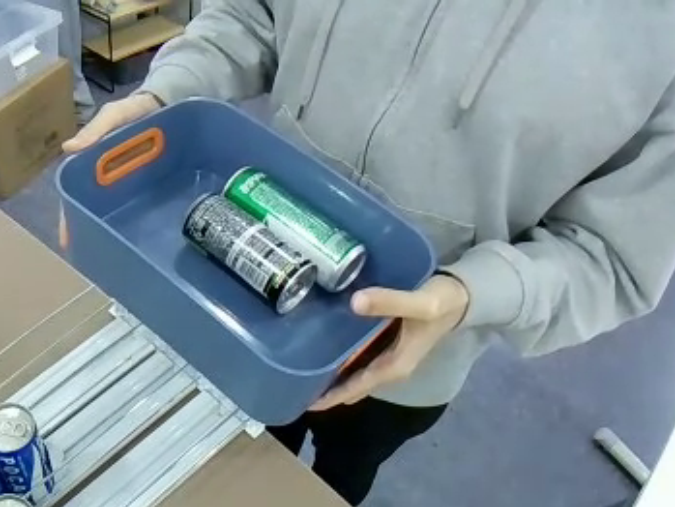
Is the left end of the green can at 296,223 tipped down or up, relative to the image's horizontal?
Up.
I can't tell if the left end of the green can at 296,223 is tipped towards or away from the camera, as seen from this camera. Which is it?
Away.
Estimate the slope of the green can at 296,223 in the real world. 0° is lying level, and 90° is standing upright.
3 degrees.
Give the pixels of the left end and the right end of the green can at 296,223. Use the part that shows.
233,175 and 358,274
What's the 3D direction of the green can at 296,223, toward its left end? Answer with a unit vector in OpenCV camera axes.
x=-0.74, y=-0.61, z=0.28
